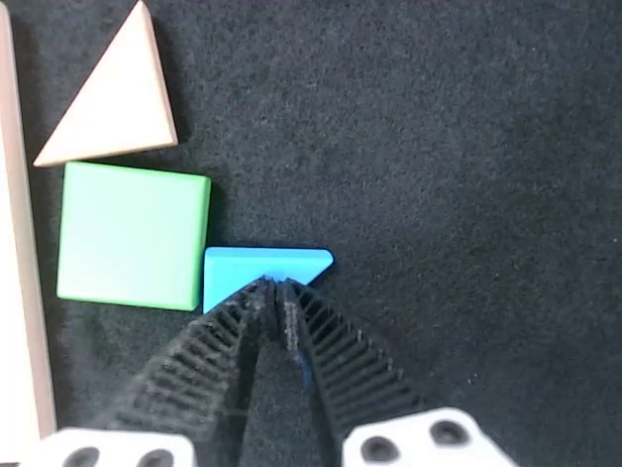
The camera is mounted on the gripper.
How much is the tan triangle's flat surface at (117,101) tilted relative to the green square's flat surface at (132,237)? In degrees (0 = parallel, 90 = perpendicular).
1°
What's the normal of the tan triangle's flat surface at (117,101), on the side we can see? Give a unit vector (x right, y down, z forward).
x=0.00, y=0.08, z=-1.00
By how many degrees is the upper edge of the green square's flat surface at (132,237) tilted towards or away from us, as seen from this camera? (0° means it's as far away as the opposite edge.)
5° towards
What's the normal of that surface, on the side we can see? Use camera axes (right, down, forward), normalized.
x=0.02, y=0.08, z=-1.00
